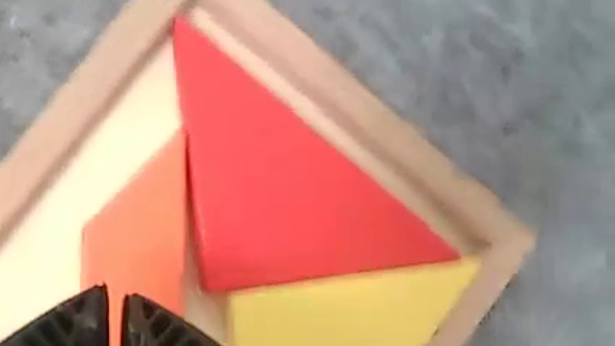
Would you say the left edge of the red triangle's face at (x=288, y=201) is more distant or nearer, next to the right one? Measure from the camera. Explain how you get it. Normal (right, down, forward): [0.34, -0.10, -0.94]
Result: nearer
